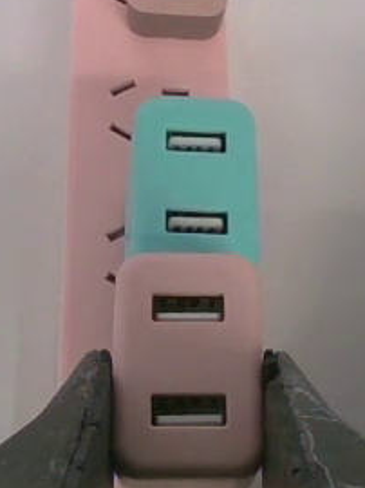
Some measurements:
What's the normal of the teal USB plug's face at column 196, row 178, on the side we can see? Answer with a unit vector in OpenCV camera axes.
[0.06, -0.36, -0.93]
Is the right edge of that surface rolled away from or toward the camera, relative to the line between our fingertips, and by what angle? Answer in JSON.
{"direction": "away", "degrees": 5}
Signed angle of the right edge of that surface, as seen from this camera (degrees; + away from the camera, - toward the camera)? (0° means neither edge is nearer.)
5
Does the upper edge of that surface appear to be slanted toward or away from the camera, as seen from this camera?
Away
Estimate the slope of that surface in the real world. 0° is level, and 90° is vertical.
2°
